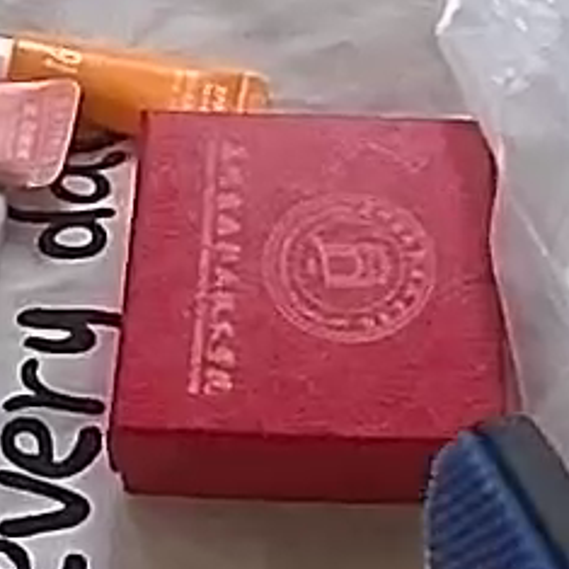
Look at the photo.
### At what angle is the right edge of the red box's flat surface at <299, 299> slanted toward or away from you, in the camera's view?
Away by 3°

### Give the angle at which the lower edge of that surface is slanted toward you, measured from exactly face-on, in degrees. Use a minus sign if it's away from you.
28

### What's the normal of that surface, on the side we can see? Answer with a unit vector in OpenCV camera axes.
[0.04, -0.48, -0.88]

